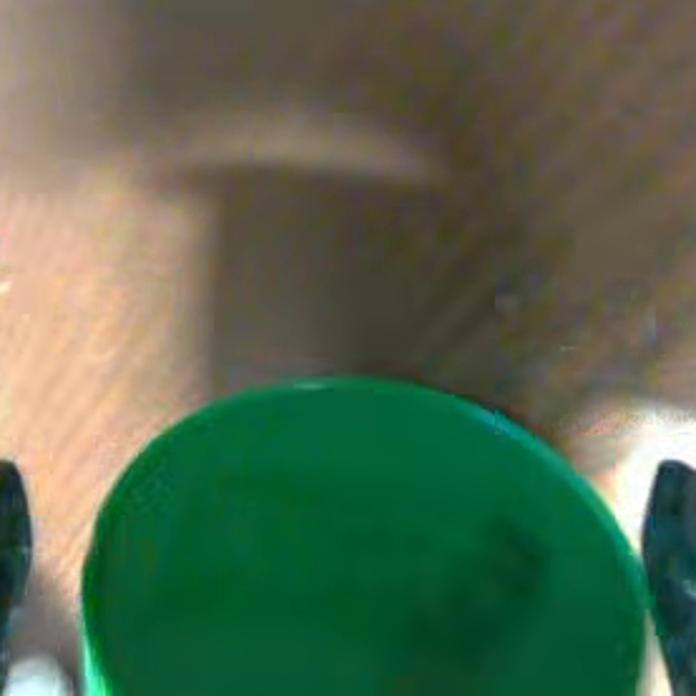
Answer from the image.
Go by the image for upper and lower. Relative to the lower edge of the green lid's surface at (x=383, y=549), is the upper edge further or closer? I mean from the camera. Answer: further
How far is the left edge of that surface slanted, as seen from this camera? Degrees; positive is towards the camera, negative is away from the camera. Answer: 4
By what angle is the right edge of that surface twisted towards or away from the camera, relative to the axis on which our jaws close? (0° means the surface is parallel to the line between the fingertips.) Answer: 1 degree away
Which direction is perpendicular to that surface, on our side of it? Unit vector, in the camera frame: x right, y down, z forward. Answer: [0.03, -0.39, -0.92]
